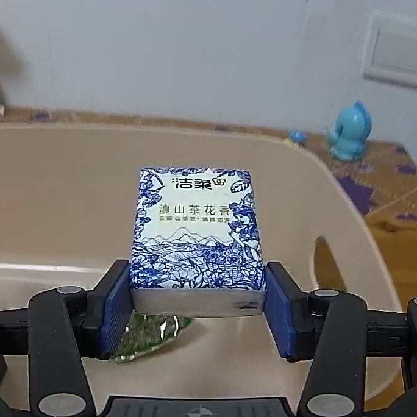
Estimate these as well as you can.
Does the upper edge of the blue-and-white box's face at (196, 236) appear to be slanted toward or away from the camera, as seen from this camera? away from the camera
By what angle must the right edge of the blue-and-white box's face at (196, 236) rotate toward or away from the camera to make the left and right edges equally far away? turn it toward the camera by 3°
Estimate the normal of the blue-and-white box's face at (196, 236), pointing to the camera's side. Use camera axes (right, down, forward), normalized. [0.05, -0.70, -0.71]
